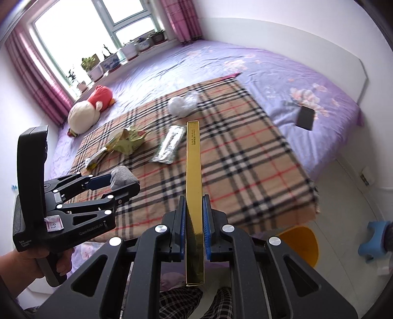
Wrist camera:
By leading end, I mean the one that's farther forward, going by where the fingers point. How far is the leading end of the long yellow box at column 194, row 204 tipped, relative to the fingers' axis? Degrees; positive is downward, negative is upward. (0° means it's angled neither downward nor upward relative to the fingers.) -43
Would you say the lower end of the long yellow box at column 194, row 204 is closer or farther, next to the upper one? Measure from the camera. closer
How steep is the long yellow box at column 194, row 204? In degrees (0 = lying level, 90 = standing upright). 4 degrees
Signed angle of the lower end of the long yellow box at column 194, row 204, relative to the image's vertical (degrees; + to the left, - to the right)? -1
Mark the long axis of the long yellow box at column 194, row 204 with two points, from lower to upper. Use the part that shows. column 196, row 285 and column 193, row 121
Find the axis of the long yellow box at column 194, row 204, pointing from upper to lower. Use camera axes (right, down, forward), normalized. x=0.02, y=0.84, z=-0.54
